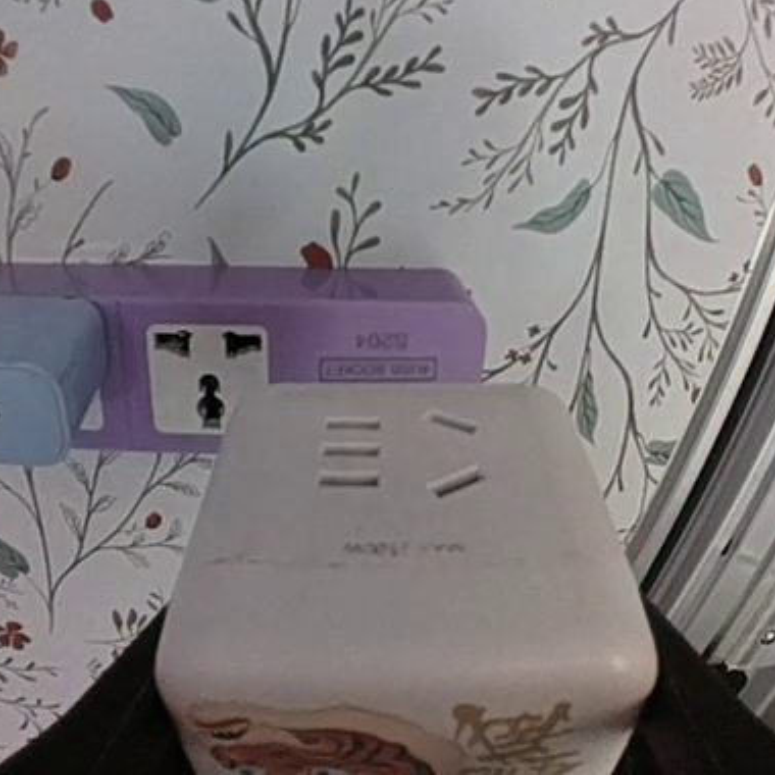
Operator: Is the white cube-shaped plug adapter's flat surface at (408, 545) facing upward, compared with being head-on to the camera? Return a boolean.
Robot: true
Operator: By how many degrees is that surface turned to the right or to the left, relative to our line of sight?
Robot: 2° right
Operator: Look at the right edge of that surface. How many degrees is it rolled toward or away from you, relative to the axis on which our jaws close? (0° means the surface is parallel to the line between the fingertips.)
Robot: 1° away
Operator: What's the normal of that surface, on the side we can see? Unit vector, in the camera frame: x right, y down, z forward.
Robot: (0.01, -0.85, -0.53)
